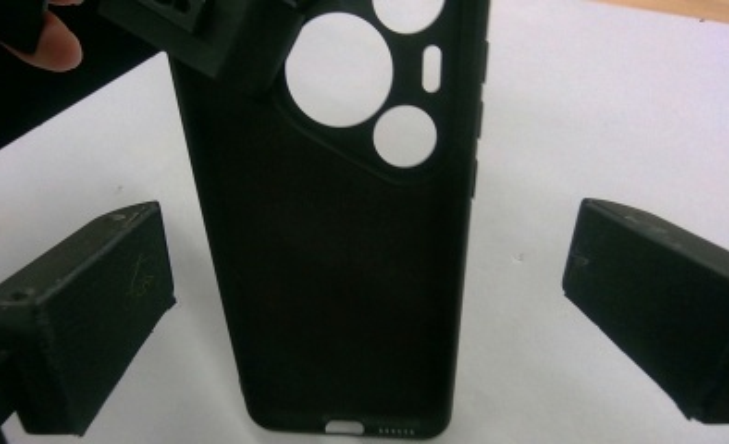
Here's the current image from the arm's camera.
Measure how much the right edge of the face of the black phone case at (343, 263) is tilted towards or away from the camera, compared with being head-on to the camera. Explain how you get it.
Normal (right, down, forward): (-0.03, 0.41, -0.91)
Result: 5° towards the camera.
